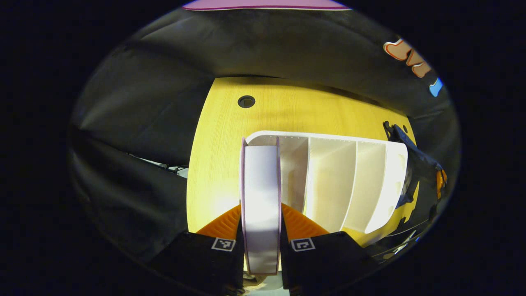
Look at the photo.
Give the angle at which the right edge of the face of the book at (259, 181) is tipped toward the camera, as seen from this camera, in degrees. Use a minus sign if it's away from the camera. 1
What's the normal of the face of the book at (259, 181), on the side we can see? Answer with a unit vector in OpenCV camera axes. (0.00, -0.29, -0.96)
